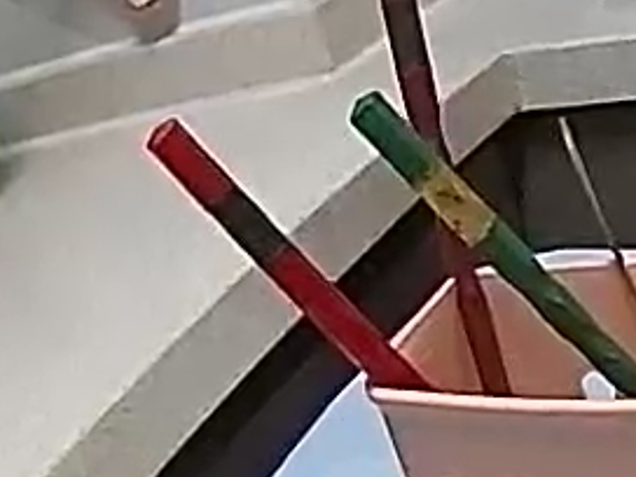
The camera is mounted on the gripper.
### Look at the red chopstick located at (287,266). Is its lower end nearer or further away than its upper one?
Further away

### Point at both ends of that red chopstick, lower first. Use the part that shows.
(422,403) and (156,126)

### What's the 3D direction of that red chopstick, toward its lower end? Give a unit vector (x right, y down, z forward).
(0.65, 0.66, 0.37)

